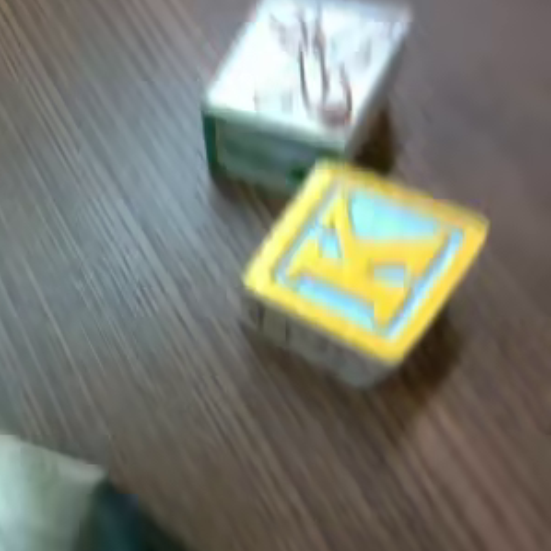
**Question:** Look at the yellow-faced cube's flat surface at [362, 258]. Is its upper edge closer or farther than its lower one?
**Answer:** farther

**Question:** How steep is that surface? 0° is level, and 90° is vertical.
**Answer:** 1°

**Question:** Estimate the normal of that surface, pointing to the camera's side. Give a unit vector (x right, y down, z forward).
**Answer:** x=0.02, y=-0.30, z=-0.95

